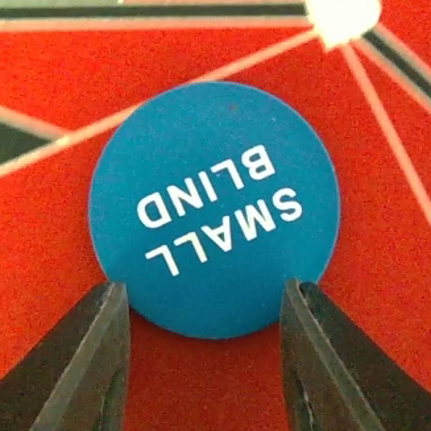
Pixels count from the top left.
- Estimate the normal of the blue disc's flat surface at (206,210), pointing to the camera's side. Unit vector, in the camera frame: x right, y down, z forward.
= (0.10, 0.07, -0.99)
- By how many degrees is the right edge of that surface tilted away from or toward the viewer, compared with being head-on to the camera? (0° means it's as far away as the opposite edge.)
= away from the viewer by 5°
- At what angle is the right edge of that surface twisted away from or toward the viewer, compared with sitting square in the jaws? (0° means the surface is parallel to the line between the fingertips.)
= away from the viewer by 4°
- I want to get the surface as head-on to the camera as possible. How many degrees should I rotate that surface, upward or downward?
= turn it upward by 4°
